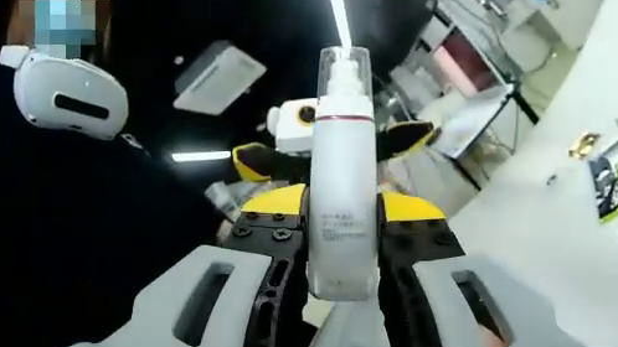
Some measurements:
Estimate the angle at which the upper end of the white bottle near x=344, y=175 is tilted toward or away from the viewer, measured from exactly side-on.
11 degrees away from the viewer.

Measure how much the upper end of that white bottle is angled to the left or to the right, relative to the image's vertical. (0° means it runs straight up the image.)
1 degree to the right.

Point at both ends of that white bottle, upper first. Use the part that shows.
x=345, y=47 and x=342, y=300

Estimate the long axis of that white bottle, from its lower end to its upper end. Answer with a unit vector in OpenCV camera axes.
x=0.06, y=-0.99, z=0.15

